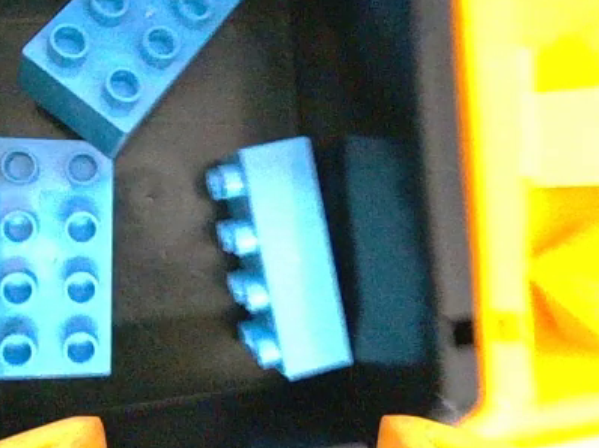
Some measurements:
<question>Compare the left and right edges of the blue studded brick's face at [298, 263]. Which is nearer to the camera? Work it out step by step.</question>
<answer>Normal (right, down, forward): [0.28, 0.01, -0.96]
Result: left</answer>
